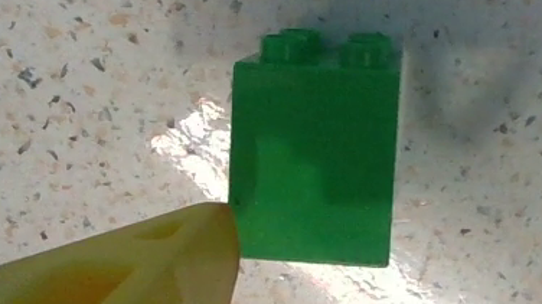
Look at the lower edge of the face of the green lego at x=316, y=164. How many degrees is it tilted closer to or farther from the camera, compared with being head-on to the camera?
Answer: Farther from the camera by 17°
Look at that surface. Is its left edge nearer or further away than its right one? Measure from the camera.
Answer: Further away
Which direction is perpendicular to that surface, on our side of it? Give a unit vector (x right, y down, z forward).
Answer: x=-0.25, y=0.27, z=-0.93
